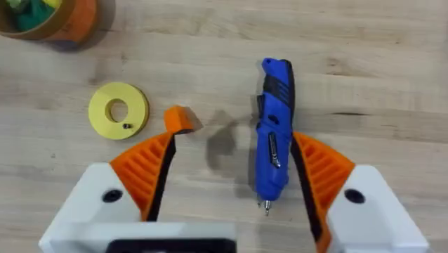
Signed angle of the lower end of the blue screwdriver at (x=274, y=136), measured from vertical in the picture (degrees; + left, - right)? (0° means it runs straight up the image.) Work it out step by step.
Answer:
Ends: lower (x=265, y=214); upper (x=282, y=59)
Result: 6
